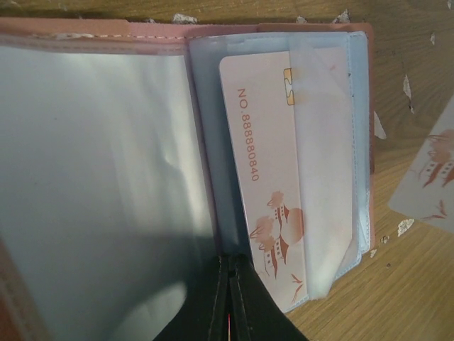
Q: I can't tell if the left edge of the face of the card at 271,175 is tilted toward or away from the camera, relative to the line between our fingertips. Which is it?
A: toward the camera
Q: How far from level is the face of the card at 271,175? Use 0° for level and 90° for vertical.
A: 3 deg
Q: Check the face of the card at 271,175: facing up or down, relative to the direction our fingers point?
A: up
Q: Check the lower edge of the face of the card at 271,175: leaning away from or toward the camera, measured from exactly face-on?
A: away from the camera
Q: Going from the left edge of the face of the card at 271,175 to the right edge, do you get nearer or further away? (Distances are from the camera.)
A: further away
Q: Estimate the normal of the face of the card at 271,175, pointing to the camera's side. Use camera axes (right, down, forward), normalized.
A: (0.47, 0.12, -0.87)
